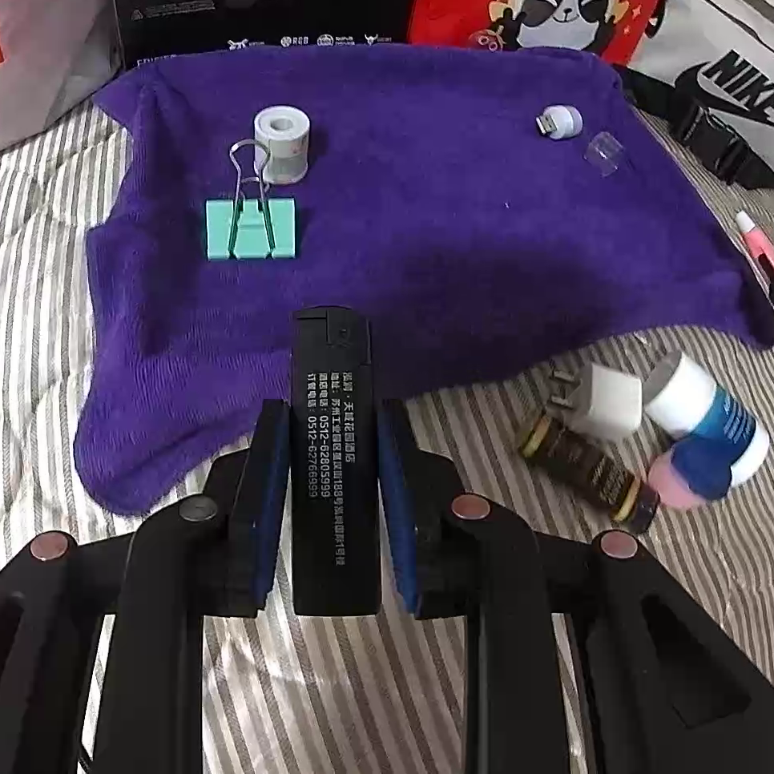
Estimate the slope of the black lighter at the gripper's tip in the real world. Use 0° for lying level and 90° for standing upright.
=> 7°.
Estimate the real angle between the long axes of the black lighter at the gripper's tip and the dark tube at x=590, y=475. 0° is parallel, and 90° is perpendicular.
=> 51°.
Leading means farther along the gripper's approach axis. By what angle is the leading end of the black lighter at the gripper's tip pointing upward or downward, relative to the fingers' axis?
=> Upward by 49°.
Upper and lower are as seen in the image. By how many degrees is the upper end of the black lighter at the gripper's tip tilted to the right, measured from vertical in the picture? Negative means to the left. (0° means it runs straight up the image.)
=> 0
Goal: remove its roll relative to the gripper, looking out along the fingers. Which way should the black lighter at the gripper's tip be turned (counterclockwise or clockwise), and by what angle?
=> Turn it counterclockwise by 1°.
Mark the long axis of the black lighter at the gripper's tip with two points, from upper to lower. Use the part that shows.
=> x=334, y=307 and x=332, y=616
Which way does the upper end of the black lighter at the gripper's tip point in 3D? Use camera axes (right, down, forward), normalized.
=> (-0.03, -0.97, 0.24)
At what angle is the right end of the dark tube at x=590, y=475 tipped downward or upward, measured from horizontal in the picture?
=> Downward by 36°.
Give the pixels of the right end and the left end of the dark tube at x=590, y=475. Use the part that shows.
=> x=652, y=521 and x=526, y=429
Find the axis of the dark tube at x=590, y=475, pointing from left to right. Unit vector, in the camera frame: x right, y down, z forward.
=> (0.80, 0.60, -0.07)
